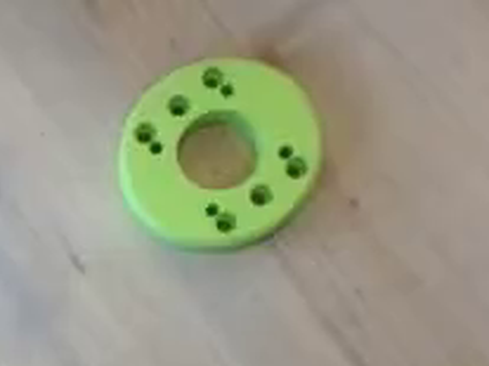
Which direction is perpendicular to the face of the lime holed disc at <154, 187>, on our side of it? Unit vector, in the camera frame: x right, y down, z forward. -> [0.17, -0.26, -0.95]
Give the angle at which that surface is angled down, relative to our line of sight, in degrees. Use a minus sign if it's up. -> -15
